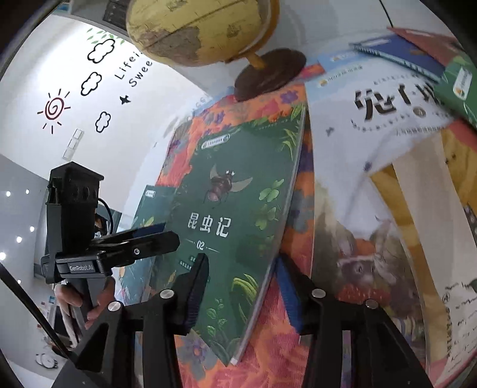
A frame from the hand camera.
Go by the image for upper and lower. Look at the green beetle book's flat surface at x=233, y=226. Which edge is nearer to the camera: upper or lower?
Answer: The lower edge.
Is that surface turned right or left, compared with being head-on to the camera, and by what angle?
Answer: Left by 44 degrees.
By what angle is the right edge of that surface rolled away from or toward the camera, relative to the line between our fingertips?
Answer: Toward the camera by 40 degrees.
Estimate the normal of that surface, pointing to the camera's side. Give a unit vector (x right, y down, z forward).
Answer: (-0.65, -0.39, -0.65)
